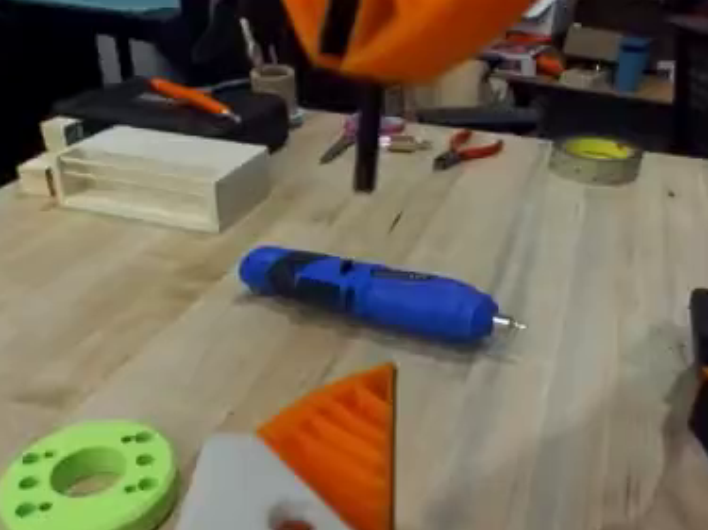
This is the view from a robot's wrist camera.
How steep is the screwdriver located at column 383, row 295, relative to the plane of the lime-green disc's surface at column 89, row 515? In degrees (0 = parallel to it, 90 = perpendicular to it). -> 1 degree
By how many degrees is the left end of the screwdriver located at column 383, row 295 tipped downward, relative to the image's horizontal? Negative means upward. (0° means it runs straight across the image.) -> -14
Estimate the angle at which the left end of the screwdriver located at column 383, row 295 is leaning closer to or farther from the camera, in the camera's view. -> farther by 22 degrees
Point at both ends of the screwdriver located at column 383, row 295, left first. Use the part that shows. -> column 241, row 260 and column 524, row 330
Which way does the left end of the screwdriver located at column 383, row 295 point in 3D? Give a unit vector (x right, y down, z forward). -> x=-0.89, y=-0.21, z=0.41
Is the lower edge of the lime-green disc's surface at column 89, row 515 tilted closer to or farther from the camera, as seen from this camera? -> closer
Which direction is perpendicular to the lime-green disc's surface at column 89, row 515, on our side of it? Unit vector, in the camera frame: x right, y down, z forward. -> x=0.01, y=-0.88, z=-0.47
